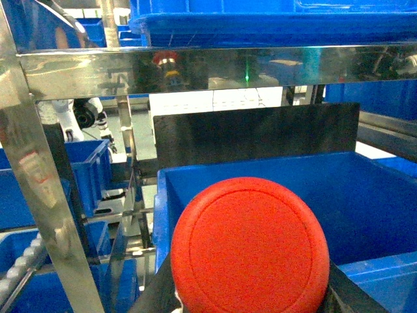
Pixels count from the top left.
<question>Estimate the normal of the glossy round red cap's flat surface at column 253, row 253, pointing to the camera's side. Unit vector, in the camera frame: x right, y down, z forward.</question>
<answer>[0.04, -0.24, -0.97]</answer>
